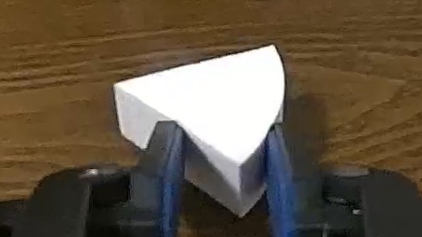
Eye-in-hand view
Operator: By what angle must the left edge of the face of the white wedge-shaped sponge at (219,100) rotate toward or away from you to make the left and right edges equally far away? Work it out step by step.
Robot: Normal (right, down, forward): [-0.03, -0.75, -0.66]
Result: turn it 2 degrees toward me
